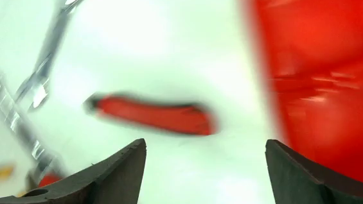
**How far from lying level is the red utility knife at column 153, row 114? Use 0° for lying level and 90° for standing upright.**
4 degrees

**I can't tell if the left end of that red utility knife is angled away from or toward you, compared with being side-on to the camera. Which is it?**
Away

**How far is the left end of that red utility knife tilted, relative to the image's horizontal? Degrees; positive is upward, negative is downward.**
10

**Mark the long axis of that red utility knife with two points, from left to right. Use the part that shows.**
column 85, row 101 and column 215, row 125

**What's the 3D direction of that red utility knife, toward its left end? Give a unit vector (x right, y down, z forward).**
(-0.97, -0.17, 0.16)

